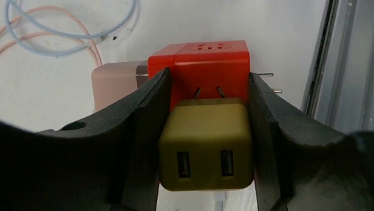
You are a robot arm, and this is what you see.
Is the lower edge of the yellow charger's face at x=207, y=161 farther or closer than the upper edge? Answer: Farther
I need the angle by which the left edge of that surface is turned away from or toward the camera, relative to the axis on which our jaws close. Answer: 0 degrees
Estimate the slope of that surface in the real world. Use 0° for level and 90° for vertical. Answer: 29 degrees
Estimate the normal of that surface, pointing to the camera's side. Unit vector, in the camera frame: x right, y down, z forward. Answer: x=-0.13, y=0.36, z=-0.92
